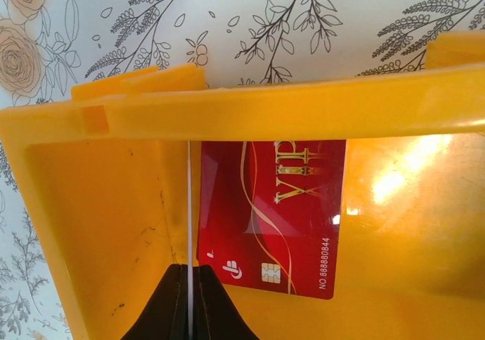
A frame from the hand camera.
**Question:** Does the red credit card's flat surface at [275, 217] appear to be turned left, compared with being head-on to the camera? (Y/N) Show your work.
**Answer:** Normal (right, down, forward): x=-0.21, y=0.36, z=-0.91
Result: Y

